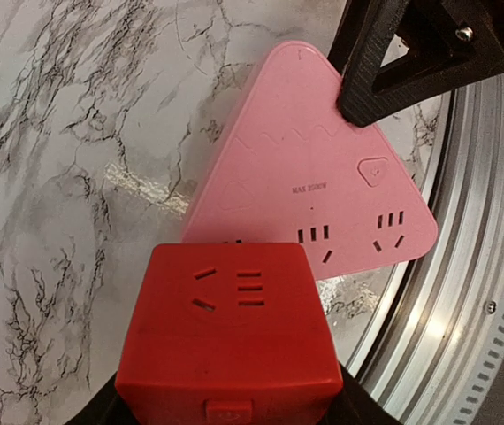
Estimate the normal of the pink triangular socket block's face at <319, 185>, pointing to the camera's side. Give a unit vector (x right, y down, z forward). [0.05, 0.39, -0.92]
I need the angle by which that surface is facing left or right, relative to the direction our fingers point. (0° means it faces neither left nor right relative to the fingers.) 2 degrees left
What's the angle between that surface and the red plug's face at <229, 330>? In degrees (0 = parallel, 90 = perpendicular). 83 degrees
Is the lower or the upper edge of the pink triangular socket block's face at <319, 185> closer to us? upper
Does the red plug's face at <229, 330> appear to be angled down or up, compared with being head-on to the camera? up
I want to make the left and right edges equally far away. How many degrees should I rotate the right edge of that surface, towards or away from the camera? 0 degrees
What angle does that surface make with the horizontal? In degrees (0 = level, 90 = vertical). 52 degrees
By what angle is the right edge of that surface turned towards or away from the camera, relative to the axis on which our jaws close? 1 degree away
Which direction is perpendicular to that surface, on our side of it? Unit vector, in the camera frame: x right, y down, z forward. [0.04, -0.86, -0.50]
